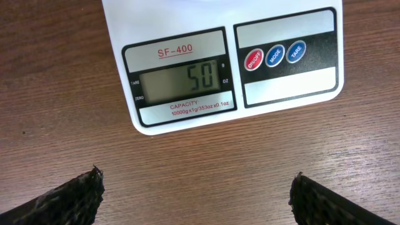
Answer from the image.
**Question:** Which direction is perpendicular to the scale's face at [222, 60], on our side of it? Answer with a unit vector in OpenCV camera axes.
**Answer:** x=0.04, y=0.21, z=-0.98

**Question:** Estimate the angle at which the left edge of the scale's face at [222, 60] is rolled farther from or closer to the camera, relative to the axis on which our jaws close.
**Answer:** Closer by 2°.

